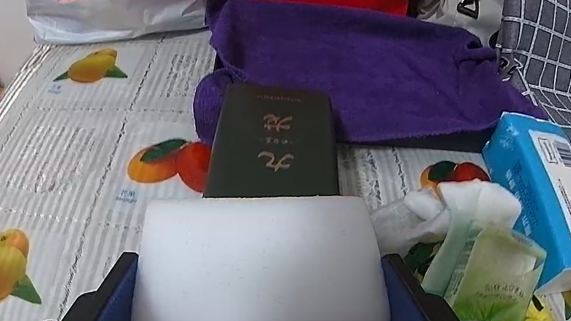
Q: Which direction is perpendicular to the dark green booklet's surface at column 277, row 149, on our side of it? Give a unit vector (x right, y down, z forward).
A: x=0.10, y=-0.65, z=-0.75
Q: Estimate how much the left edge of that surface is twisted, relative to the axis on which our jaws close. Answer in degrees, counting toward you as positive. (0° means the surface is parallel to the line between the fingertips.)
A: 2
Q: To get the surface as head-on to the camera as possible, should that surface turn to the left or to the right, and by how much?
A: turn it 7 deg left
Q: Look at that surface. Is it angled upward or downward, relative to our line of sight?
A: up
